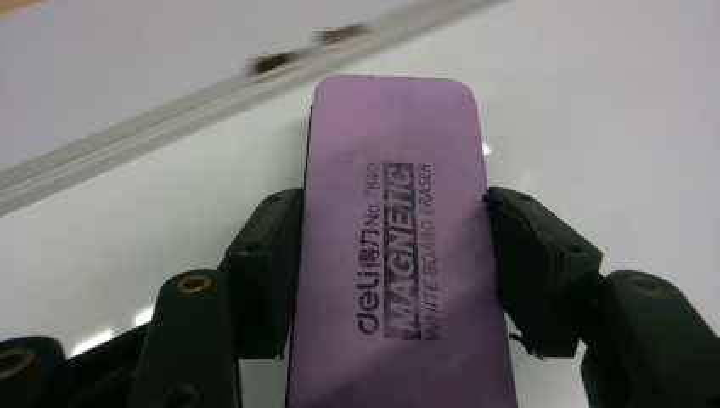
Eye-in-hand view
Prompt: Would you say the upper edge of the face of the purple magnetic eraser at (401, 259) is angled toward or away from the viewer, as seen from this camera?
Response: away

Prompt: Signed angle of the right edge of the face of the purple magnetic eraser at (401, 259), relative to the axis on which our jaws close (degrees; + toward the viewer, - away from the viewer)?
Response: -2

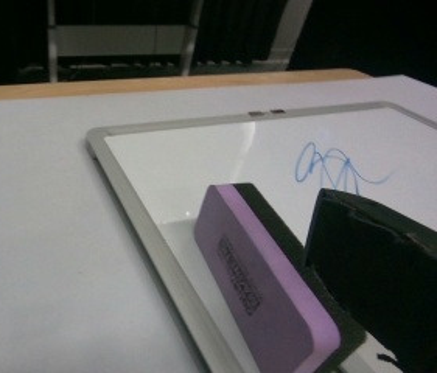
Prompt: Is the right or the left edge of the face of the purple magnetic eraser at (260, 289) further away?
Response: left

